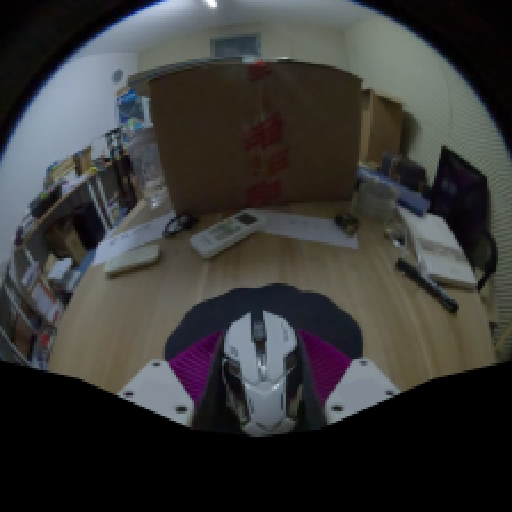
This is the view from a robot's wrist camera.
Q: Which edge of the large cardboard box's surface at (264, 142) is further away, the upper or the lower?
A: lower
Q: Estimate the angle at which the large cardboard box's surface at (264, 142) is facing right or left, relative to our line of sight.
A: 9 degrees right
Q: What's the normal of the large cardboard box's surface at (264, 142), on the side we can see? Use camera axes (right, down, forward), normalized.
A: (0.12, 0.67, -0.73)
